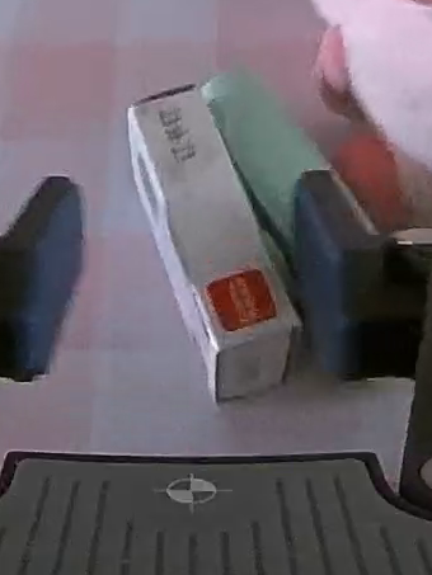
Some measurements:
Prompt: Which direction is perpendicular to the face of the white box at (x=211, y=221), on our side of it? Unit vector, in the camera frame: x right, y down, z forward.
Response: x=-0.02, y=-0.42, z=-0.91

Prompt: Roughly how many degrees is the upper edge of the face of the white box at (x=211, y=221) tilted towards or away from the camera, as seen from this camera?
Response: 29° away

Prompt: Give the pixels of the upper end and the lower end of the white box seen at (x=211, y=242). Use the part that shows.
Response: (x=155, y=95) and (x=270, y=388)

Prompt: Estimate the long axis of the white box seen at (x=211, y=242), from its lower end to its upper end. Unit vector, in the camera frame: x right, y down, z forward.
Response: x=-0.33, y=-0.87, z=0.38

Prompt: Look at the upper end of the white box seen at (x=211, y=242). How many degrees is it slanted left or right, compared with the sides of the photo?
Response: 21° left

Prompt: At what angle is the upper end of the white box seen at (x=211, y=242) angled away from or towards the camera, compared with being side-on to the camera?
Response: 26° away

